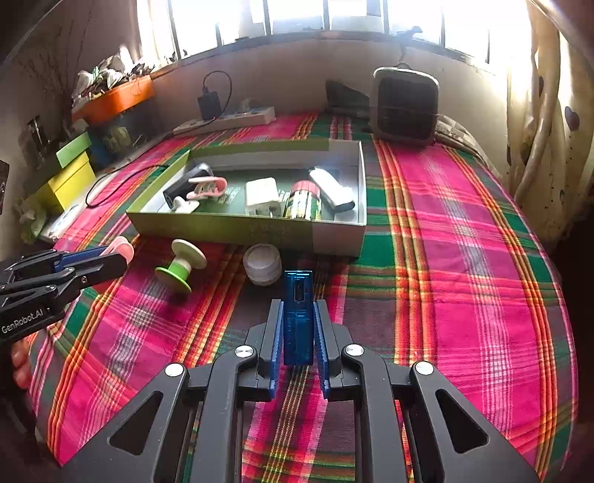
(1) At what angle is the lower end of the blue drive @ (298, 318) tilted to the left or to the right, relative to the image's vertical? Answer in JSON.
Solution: {"direction": "left", "degrees": 3}
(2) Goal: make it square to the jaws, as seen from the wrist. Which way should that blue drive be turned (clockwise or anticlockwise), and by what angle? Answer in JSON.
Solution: {"turn": "anticlockwise", "degrees": 2}
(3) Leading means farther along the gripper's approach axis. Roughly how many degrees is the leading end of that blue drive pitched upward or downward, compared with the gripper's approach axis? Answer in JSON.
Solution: {"direction": "up", "degrees": 71}
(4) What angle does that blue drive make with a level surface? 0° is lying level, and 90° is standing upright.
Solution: 38 degrees
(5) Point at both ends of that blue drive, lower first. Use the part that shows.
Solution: (296, 365) and (300, 270)
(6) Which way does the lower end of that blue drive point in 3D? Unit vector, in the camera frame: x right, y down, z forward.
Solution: (-0.04, 0.99, -0.10)
